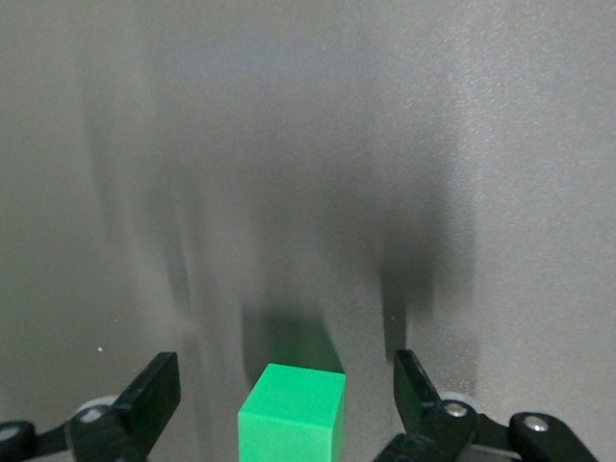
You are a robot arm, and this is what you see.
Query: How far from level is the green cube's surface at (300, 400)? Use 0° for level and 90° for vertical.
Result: 85 degrees
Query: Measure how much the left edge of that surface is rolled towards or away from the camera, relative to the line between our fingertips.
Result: 3 degrees towards
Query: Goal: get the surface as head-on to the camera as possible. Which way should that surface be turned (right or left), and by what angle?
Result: Turn it 2 degrees left
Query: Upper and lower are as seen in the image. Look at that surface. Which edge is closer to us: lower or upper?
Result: Lower
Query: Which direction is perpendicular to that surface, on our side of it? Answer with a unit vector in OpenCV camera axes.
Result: x=0.03, y=-0.96, z=-0.29
